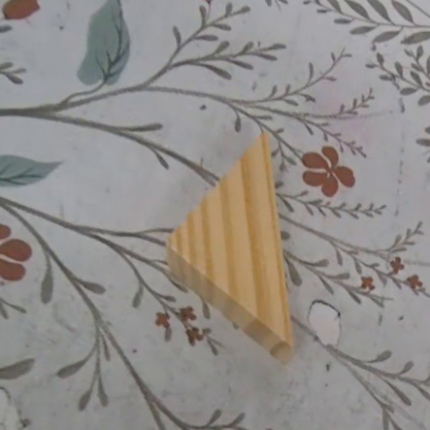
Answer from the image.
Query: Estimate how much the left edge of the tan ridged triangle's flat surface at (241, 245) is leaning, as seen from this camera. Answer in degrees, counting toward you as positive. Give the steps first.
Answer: Normal (right, down, forward): (0.00, -0.51, -0.86)
Result: 2
